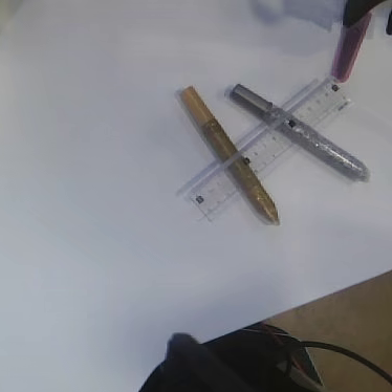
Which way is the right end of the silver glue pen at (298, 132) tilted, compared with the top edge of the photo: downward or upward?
down

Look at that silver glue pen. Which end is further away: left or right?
right

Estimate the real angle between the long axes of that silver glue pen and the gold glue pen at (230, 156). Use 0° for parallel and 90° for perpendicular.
23°

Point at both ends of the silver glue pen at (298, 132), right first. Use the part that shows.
(368, 179) and (233, 88)

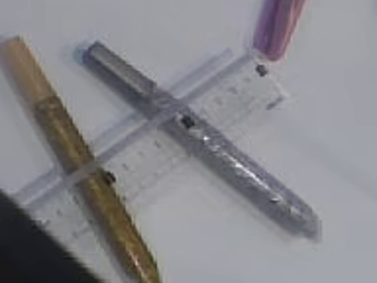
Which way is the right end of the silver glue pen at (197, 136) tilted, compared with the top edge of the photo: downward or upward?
down

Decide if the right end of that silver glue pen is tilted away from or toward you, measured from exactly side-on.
away

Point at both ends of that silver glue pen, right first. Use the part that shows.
(318, 237) and (88, 46)

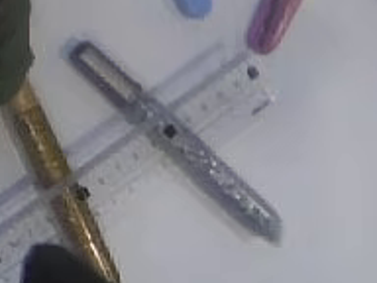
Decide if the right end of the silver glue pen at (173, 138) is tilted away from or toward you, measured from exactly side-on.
away

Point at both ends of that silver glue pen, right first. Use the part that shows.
(279, 239) and (76, 47)

